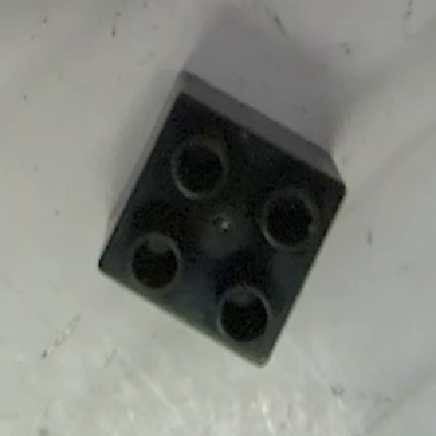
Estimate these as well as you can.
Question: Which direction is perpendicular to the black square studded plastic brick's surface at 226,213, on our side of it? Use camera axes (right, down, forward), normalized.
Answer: (0.02, 0.29, -0.96)

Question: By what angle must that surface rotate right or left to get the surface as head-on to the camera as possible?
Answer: turn it 2° left

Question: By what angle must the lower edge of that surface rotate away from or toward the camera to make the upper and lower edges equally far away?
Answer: turn it 17° toward the camera

